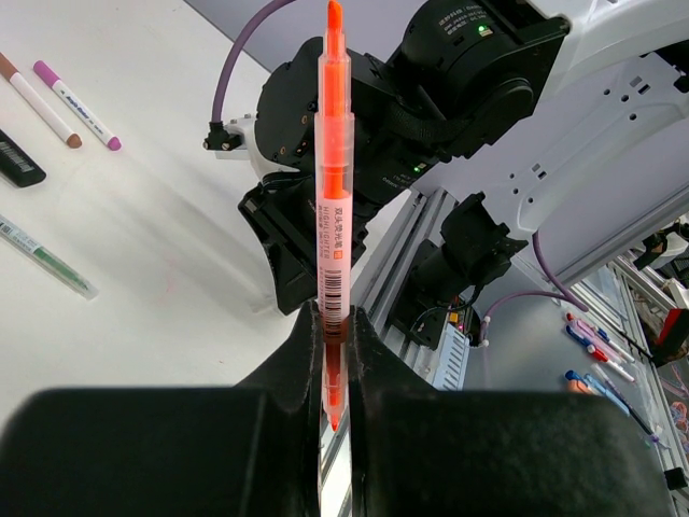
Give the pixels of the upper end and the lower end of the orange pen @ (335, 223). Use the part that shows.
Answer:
(335, 0) and (335, 429)
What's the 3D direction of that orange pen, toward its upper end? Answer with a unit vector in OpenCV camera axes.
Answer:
x=0.01, y=-0.92, z=-0.39
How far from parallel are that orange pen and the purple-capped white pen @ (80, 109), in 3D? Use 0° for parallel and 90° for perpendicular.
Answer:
53°
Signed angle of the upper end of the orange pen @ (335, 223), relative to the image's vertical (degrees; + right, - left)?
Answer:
0
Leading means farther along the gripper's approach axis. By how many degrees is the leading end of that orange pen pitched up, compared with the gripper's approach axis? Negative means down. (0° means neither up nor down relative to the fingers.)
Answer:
64
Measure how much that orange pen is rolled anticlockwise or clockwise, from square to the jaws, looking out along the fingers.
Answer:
0°
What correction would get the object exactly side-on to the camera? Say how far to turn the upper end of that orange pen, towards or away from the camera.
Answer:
turn it away from the camera by 23°
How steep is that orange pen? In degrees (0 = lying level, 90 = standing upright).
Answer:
52°
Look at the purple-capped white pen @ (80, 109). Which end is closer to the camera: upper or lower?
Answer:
the lower end
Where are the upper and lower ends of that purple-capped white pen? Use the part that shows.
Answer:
(35, 63) and (118, 149)
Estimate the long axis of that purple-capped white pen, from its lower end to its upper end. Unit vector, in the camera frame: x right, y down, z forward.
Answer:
x=-0.71, y=-0.70, z=0.09
